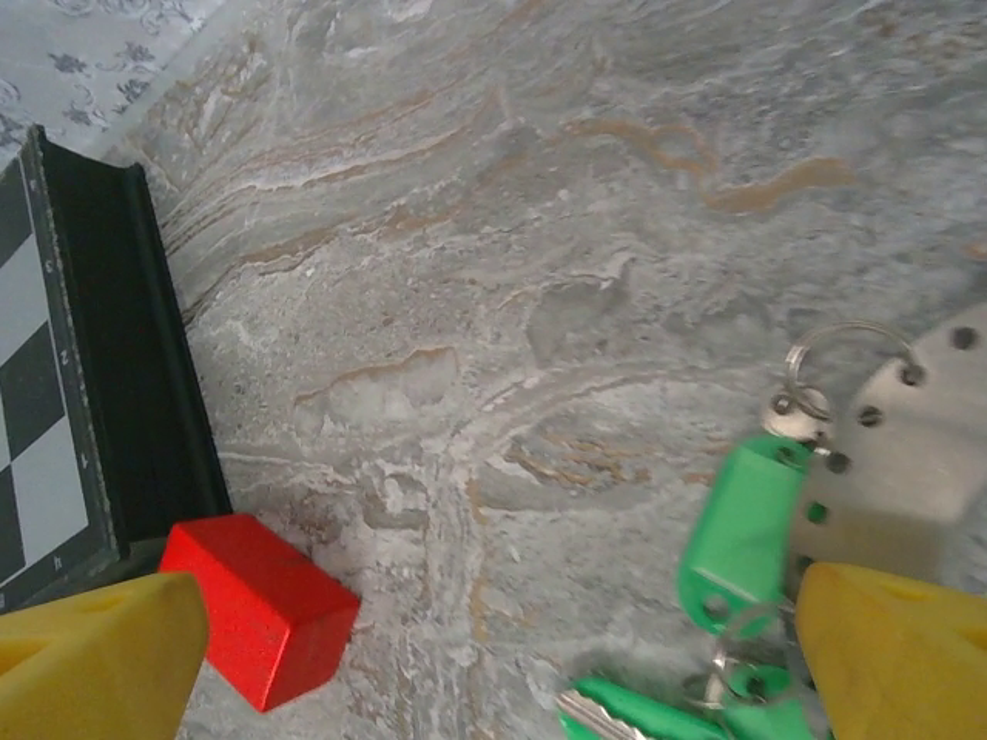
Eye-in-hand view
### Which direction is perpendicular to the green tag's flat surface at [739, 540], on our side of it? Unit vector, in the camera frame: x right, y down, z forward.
(-0.48, -0.02, -0.88)

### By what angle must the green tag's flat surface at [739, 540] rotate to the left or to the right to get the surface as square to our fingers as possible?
turn it right by 31°

